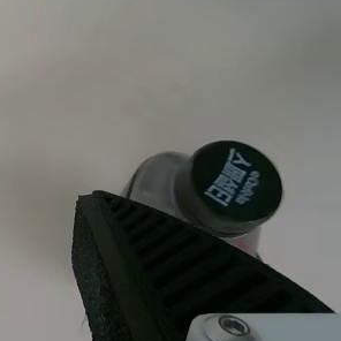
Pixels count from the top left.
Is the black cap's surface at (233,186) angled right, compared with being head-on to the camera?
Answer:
yes
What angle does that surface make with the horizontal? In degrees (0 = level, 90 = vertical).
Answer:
1°
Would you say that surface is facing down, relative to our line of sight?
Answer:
no
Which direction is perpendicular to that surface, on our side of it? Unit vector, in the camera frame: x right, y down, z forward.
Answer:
[0.31, -0.40, -0.86]
